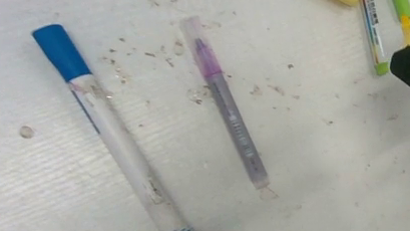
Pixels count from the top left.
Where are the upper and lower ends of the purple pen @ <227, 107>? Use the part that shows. <187, 18> and <264, 187>
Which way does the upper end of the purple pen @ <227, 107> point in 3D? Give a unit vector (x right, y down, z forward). x=-0.38, y=-0.91, z=0.14
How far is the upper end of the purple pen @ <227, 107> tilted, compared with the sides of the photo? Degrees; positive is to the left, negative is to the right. 24
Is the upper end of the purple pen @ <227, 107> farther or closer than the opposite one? farther
